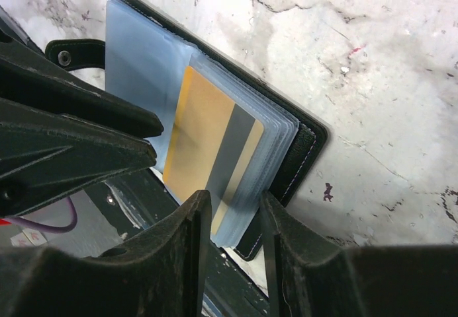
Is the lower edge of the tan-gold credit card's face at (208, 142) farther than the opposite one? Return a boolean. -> true
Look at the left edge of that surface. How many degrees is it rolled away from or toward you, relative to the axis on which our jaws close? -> 40° away
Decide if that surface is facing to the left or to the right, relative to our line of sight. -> left
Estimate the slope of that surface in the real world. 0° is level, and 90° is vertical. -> 1°
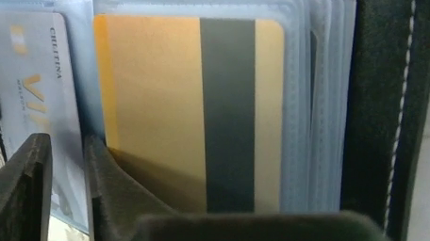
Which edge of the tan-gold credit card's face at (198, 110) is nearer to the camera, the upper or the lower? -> upper
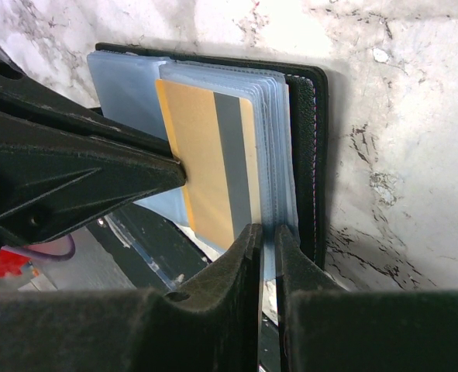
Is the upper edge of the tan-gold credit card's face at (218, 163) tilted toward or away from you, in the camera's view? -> toward
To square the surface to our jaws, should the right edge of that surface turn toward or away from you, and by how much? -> turn it 38° away from me
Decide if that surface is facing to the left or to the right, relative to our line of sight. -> left
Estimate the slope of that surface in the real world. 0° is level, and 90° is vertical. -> 5°
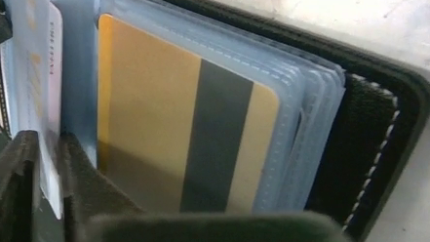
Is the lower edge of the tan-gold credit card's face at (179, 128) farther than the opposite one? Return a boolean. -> true
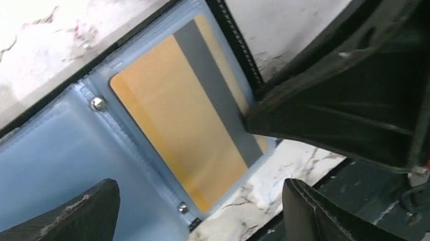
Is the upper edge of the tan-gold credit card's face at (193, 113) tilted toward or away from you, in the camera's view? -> toward
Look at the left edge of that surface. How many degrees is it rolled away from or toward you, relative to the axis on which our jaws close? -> 31° toward
